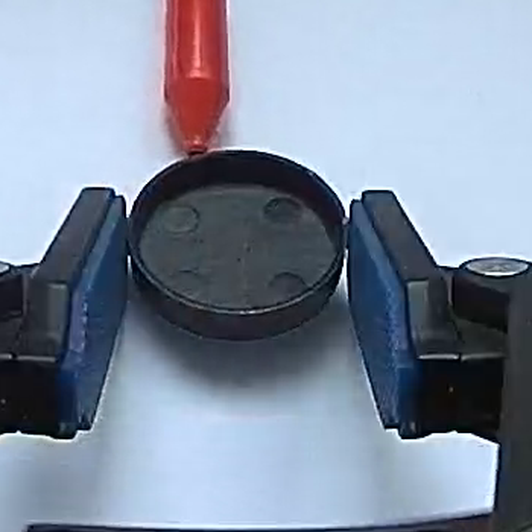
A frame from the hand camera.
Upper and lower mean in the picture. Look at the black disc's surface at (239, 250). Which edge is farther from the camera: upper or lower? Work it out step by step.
Normal (right, down, forward): x=0.05, y=-0.40, z=-0.92
Result: upper
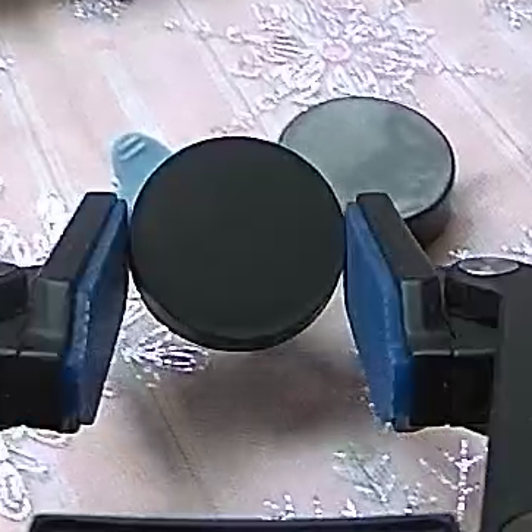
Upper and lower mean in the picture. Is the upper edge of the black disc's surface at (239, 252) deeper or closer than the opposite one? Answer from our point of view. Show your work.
Normal (right, down, forward): x=0.06, y=-0.18, z=-0.98
Result: deeper
